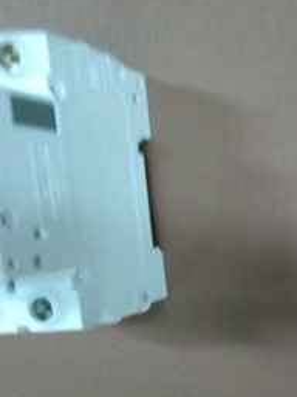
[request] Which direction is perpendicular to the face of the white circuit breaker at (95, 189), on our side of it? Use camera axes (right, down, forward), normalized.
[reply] (0.87, -0.07, -0.49)
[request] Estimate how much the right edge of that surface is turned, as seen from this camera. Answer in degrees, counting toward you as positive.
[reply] -57
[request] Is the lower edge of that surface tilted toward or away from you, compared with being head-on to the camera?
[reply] Toward me
